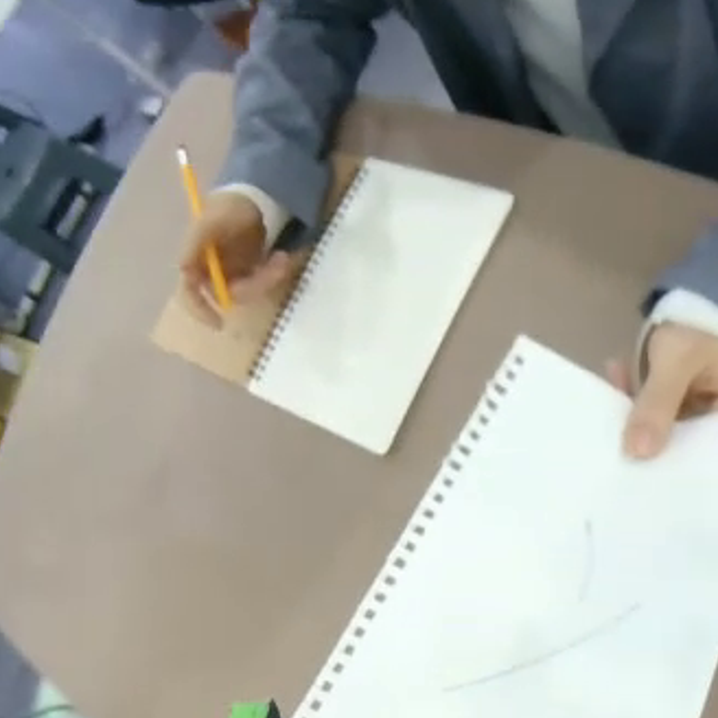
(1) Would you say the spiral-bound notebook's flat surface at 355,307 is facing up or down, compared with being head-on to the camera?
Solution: up
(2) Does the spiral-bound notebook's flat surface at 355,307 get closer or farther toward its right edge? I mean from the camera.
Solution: closer
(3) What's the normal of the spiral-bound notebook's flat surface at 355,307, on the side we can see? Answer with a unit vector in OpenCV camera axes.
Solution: (-0.51, -0.30, -0.81)
